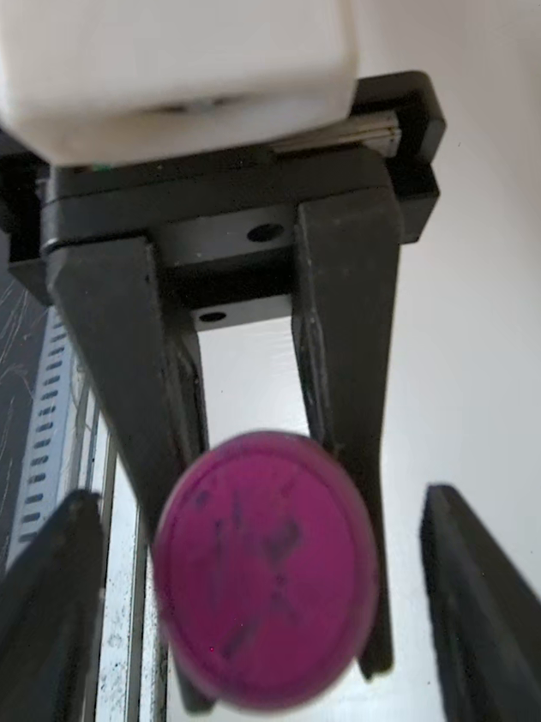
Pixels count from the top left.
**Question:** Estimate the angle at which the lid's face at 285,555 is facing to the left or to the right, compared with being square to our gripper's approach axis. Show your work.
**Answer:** Normal (right, down, forward): x=-0.04, y=0.07, z=-1.00
Fingers: x=-0.02, y=-0.66, z=0.75
Result: 5 degrees to the left

